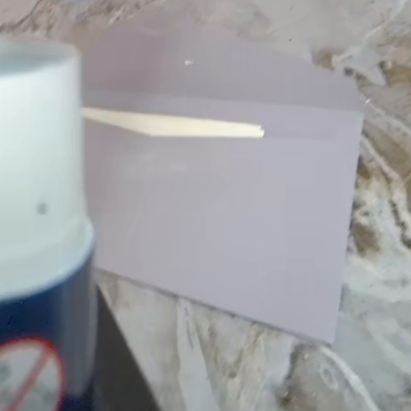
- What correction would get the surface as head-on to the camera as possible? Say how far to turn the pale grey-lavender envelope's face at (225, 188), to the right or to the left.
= turn it to the right by 18°
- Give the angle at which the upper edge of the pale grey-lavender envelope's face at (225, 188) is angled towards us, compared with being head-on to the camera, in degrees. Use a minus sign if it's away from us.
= -28
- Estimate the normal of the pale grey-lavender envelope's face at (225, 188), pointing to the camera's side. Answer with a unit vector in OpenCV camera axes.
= x=-0.30, y=-0.43, z=-0.85
